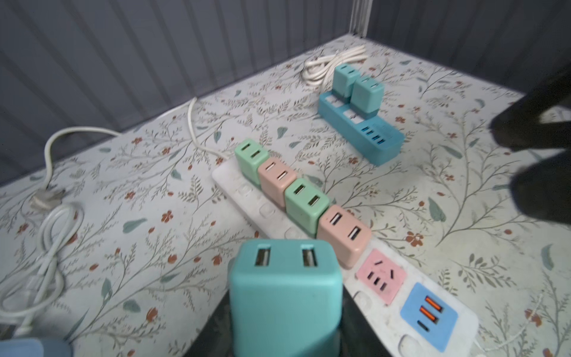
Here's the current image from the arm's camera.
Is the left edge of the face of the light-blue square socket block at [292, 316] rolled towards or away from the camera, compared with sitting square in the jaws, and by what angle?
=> Away by 3 degrees
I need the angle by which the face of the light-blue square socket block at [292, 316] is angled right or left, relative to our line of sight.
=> Left by 1 degree
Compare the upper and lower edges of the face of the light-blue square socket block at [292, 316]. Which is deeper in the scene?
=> Lower
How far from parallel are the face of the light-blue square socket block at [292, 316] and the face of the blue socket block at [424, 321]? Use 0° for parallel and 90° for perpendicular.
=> 47 degrees
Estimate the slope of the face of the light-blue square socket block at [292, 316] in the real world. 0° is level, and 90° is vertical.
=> 47 degrees
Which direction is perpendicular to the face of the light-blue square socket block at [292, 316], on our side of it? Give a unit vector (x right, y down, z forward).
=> x=-0.04, y=0.16, z=-0.99
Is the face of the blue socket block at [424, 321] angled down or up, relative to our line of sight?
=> Up
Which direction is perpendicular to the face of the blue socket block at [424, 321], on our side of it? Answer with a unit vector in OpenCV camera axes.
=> x=-0.09, y=-0.61, z=-0.78
